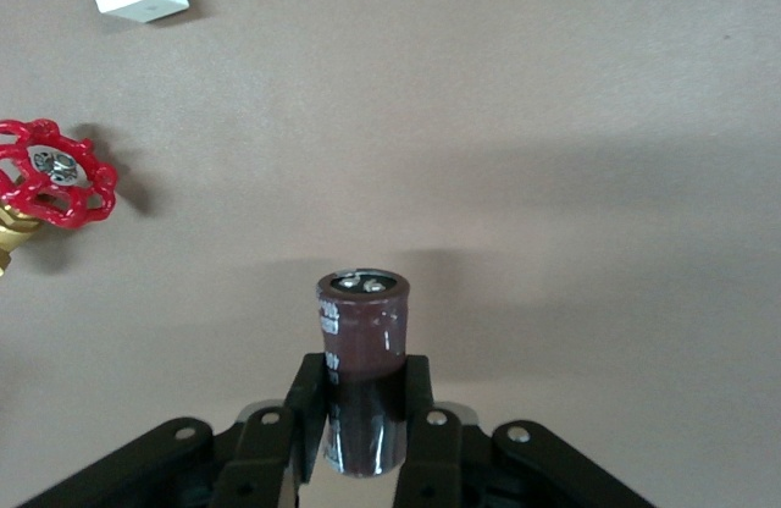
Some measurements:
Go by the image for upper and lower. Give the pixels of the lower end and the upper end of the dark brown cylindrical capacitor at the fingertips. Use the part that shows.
(365, 476) and (363, 269)
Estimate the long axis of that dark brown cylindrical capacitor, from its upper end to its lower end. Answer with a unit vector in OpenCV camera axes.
x=-0.01, y=0.97, z=0.25
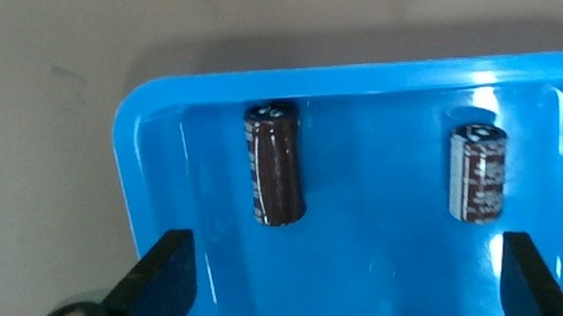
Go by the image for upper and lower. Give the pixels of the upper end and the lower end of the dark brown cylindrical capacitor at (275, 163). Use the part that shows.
(268, 102) and (281, 225)
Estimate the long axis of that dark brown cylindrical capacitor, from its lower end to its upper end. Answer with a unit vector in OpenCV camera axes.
x=-0.10, y=-0.89, z=-0.45
